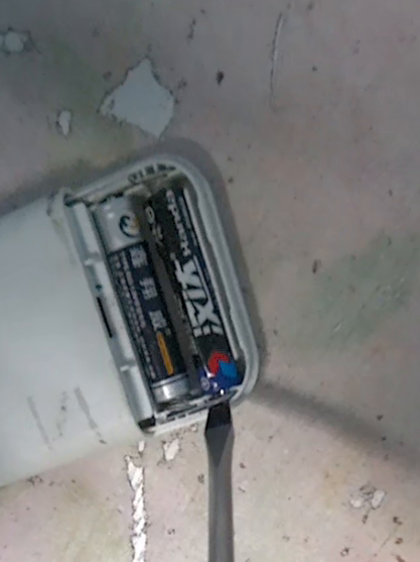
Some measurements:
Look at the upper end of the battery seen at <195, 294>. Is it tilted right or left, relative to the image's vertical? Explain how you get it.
Ends: upper <160, 189>; lower <228, 391>
Result: left
